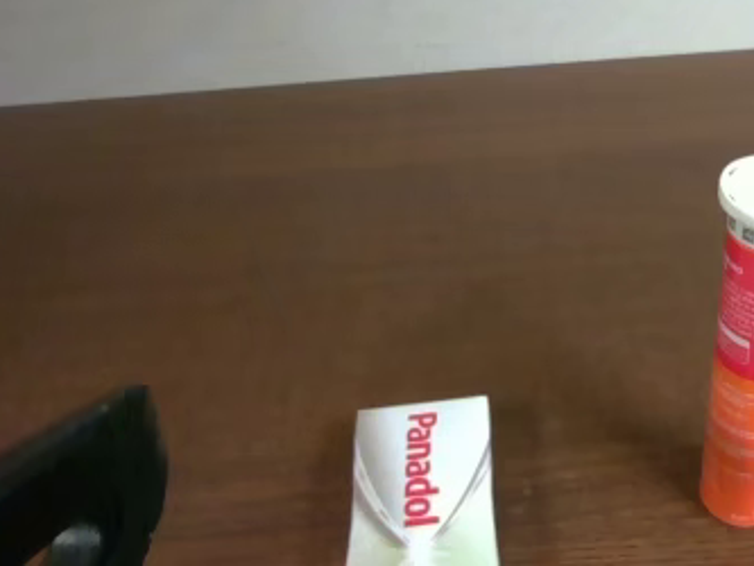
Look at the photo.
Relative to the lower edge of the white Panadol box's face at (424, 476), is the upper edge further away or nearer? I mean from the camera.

Further away.

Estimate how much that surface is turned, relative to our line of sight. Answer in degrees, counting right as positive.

-9

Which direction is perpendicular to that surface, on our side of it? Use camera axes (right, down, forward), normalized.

(-0.15, -0.79, -0.60)

